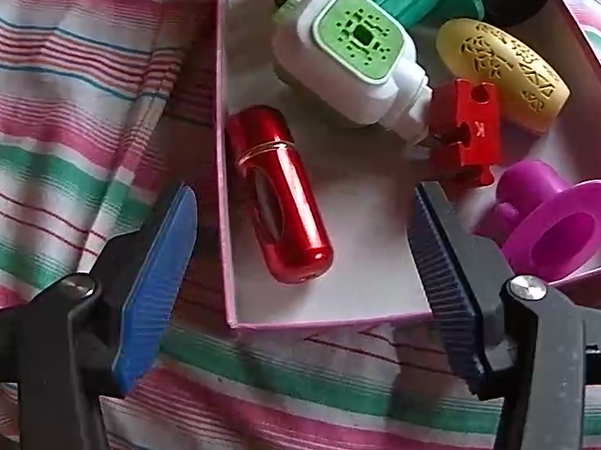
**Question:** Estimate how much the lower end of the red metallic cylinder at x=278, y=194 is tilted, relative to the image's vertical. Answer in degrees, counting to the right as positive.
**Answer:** 17

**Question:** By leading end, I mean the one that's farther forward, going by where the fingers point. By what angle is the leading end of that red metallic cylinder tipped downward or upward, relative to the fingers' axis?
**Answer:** 37° up.

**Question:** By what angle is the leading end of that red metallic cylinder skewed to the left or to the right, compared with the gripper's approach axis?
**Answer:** 20° left.

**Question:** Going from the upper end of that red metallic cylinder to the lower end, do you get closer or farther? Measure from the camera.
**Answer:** Closer.

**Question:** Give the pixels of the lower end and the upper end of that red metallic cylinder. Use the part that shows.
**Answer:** x=305, y=281 and x=253, y=106

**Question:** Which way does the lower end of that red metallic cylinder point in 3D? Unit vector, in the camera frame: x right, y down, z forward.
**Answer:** (0.28, 0.91, -0.30)

